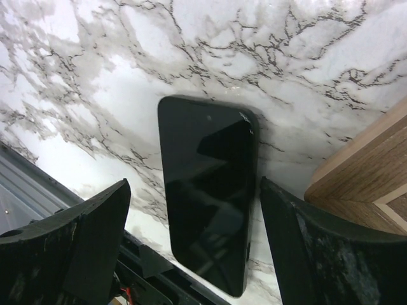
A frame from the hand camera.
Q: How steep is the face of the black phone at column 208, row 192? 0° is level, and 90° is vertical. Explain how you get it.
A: Normal (right, down, forward): [-0.54, 0.37, -0.75]
Up: [-0.52, 0.37, -0.77]
Result: 2 degrees
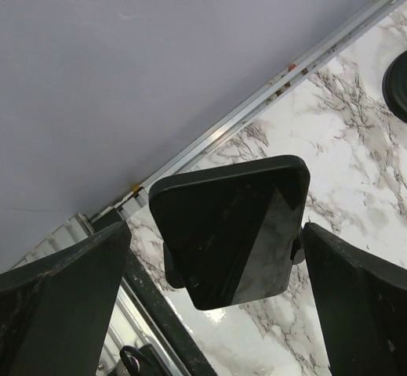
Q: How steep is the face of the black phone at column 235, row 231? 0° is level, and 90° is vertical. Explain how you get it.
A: Normal (right, down, forward): [0.13, 0.73, -0.67]
Up: [-0.20, -0.19, -0.96]
Result: 61 degrees
